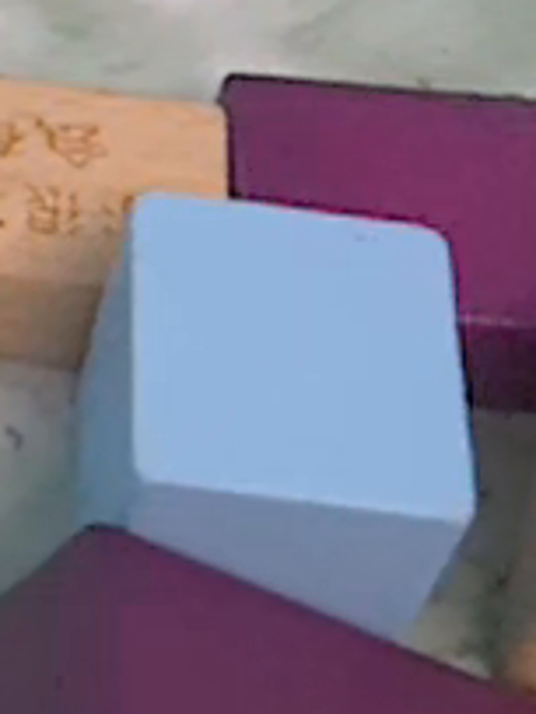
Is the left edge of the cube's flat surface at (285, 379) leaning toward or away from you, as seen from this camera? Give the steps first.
Normal (right, down, forward): (0.24, -0.55, -0.80)
Result: toward
